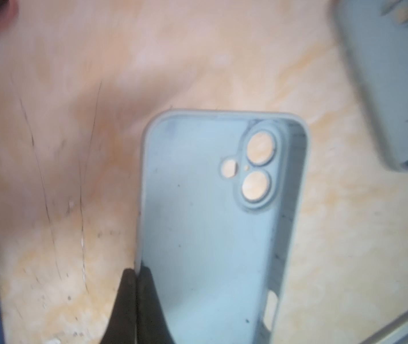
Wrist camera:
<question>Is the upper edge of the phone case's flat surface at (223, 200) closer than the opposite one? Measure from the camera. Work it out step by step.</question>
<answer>Normal (right, down, forward): (0.44, 0.15, -0.89)
Result: Yes</answer>
